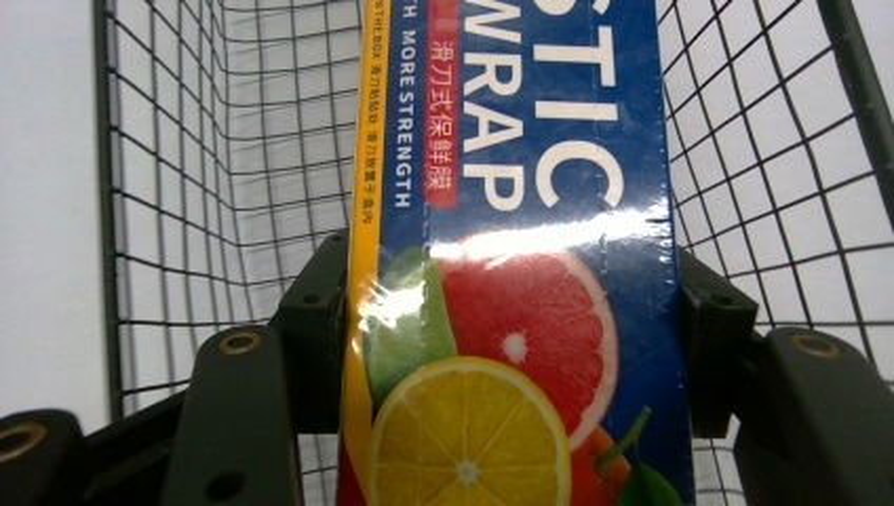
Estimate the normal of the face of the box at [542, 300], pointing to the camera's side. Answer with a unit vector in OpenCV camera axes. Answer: (-0.01, -0.19, -0.98)
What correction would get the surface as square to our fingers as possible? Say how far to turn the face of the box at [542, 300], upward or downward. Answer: turn it downward by 29 deg
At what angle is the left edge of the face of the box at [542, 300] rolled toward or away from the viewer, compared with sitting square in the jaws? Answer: away from the viewer by 1 deg
